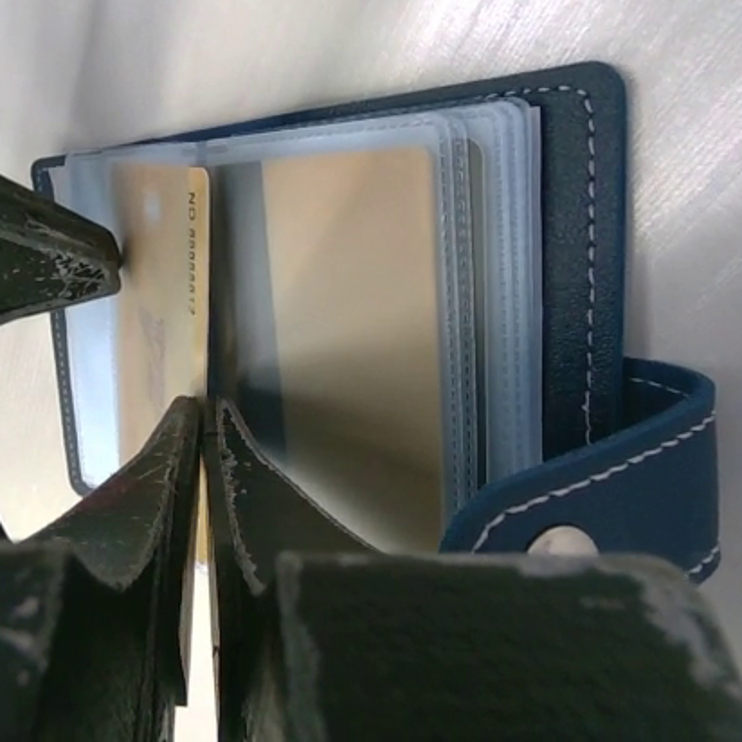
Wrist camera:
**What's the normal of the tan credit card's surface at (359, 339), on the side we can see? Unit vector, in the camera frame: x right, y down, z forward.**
[-0.60, 0.25, -0.76]

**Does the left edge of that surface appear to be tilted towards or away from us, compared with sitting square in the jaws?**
Away from us

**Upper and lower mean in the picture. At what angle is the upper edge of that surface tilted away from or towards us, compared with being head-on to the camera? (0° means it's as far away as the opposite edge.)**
16° towards us

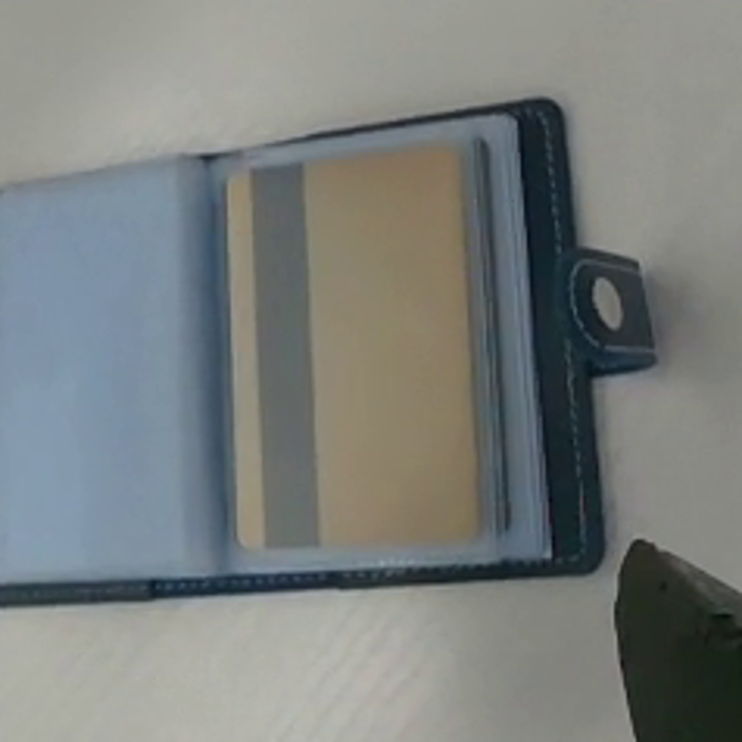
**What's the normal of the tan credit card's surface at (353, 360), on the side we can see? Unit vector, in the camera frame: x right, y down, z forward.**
[-0.26, -0.12, -0.96]

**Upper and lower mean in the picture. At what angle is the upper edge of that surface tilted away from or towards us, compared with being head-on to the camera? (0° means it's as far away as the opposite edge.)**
8° away from us

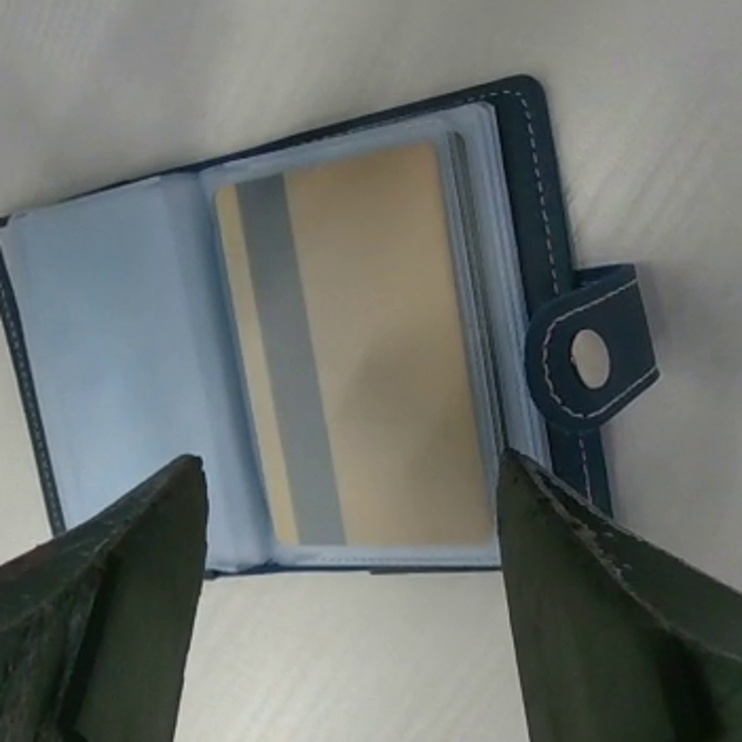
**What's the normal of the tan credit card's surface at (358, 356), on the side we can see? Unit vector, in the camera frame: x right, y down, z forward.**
[-0.40, 0.17, -0.90]

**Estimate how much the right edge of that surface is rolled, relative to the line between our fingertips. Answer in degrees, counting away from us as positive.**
-24

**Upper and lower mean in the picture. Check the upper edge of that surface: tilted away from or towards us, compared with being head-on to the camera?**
Towards us

